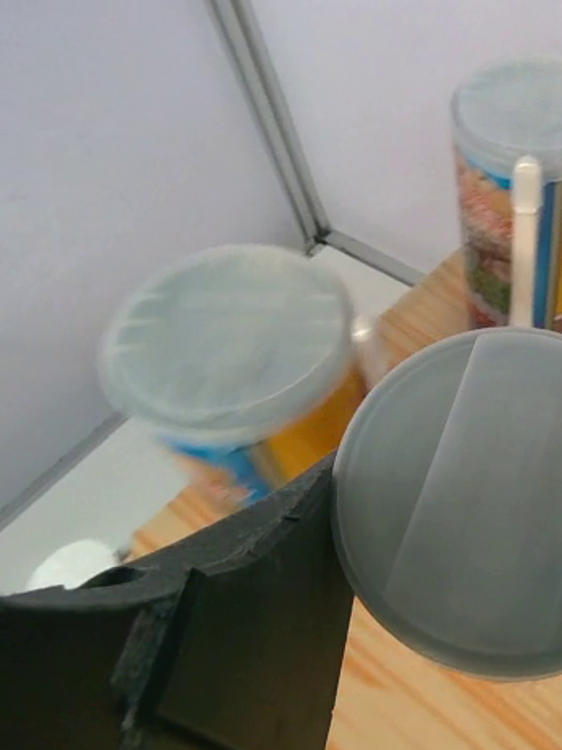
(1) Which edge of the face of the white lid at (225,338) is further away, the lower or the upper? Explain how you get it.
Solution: Normal (right, down, forward): x=-0.23, y=-0.57, z=-0.79
Result: upper
